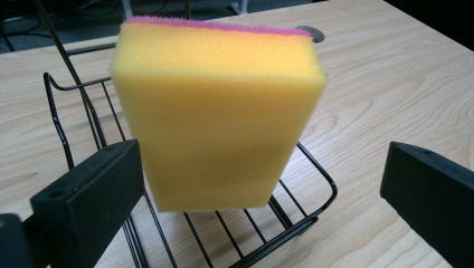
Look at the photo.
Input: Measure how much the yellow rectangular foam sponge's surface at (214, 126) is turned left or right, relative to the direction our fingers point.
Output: Right by 7 deg.
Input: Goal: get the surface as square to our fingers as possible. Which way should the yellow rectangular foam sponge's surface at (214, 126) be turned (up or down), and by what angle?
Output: Turn it up by 33 deg.
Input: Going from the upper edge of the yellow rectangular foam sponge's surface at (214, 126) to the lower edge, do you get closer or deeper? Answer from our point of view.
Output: Deeper.
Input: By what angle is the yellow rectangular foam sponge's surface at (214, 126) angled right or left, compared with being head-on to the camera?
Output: Right by 3 deg.
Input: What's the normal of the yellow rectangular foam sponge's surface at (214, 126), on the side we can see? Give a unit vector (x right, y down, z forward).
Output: (0.10, 0.77, -0.64)
